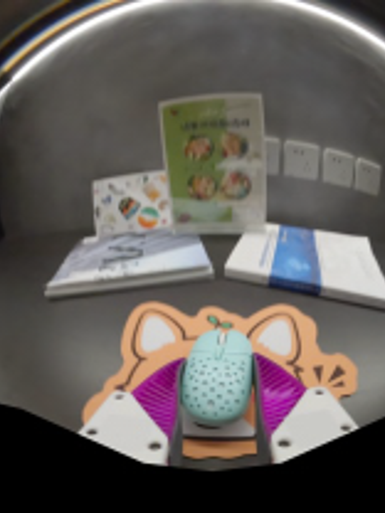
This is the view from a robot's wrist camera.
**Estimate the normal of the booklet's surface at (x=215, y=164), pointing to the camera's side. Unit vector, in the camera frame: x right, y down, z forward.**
[-0.19, 0.47, -0.86]

